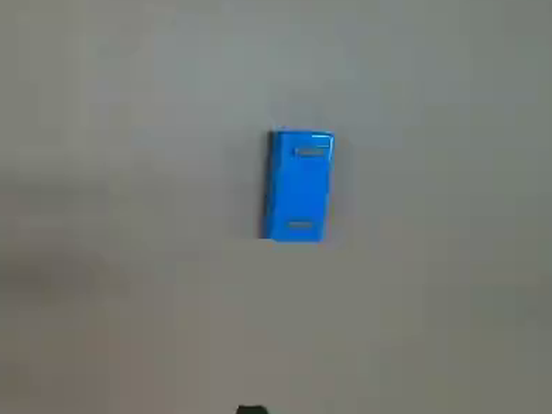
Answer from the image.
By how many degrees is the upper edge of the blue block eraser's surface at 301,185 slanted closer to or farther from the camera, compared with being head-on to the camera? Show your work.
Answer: Normal (right, down, forward): (0.27, 0.16, -0.95)
Result: Closer by 8°
